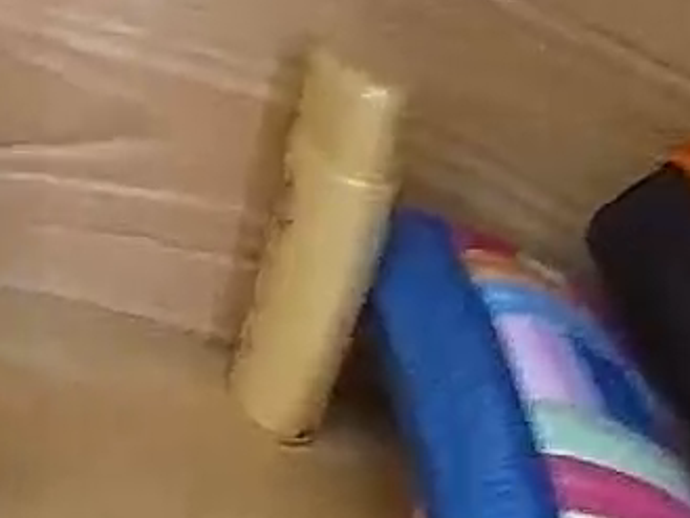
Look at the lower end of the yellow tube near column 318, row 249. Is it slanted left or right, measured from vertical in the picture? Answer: Left.
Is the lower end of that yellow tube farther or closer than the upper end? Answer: Farther.
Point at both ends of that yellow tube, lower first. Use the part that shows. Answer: column 266, row 437 and column 359, row 59
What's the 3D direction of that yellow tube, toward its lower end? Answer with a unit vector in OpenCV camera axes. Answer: x=-0.29, y=0.89, z=0.34
